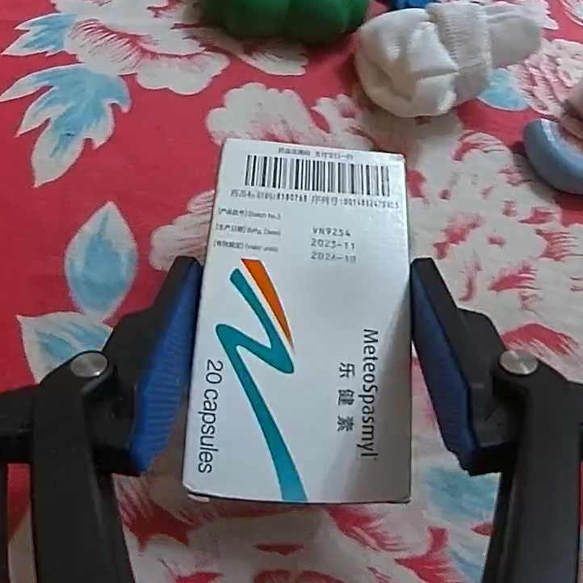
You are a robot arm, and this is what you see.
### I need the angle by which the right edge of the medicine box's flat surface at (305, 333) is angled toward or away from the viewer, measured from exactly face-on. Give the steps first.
Normal (right, down, forward): (0.08, -0.26, -0.96)
Result: away from the viewer by 6°

